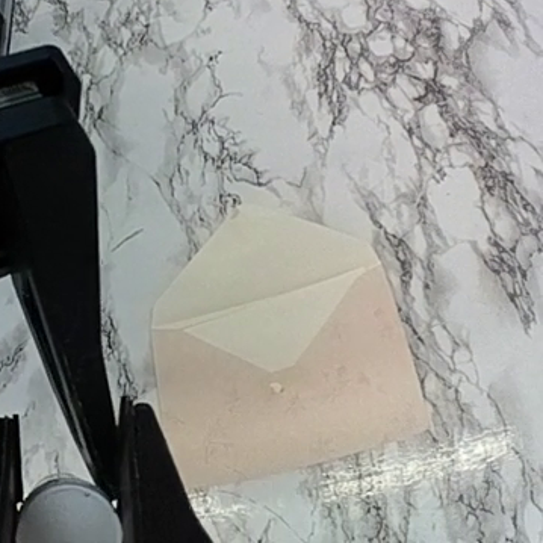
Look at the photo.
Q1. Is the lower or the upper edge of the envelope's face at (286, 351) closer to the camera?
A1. Lower.

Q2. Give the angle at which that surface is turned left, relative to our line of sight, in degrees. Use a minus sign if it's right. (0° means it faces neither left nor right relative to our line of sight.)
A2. 2

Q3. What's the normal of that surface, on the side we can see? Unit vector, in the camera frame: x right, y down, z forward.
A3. (-0.08, -0.38, -0.92)

